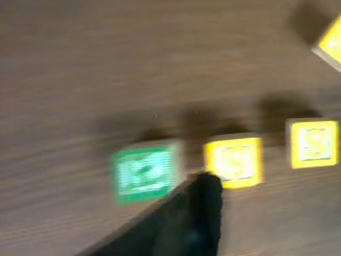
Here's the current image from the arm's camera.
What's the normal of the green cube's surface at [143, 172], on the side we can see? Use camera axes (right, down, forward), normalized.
(-0.18, 0.09, -0.98)
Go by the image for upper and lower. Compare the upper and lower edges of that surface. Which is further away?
lower
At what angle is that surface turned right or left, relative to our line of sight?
13° left
